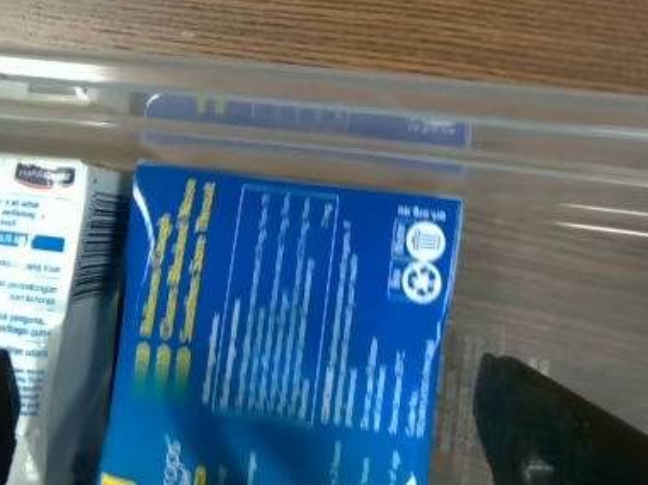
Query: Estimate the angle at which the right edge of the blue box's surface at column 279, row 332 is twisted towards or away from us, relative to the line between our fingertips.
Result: 6° towards
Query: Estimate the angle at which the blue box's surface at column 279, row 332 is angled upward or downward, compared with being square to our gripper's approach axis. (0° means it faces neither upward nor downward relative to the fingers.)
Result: 31° up
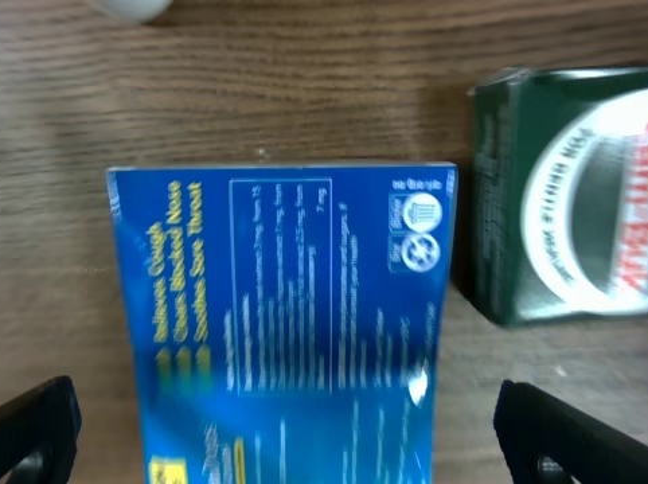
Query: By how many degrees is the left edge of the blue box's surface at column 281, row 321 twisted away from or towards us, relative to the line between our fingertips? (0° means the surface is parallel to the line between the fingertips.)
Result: 1° towards
